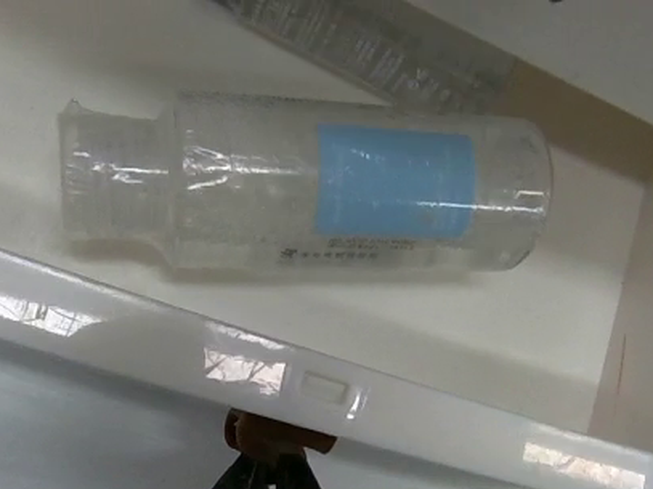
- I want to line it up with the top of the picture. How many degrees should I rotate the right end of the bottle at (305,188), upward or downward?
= turn it 2° up
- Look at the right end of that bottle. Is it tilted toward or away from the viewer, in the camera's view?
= away
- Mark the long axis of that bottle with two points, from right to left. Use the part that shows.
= (549,196) and (61,181)
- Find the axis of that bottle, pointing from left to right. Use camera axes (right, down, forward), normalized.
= [0.97, 0.02, 0.23]
